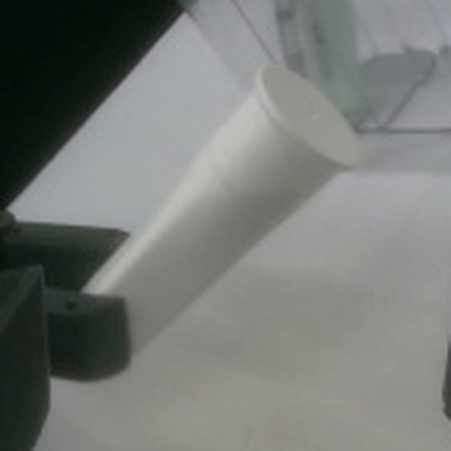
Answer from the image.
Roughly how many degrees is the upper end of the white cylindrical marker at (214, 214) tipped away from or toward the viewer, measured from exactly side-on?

33° toward.

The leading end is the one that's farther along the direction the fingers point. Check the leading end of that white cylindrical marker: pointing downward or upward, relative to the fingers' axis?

Down.

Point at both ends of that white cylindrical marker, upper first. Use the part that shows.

(322, 95) and (109, 329)

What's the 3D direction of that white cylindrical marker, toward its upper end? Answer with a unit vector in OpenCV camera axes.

x=0.59, y=-0.63, z=-0.51

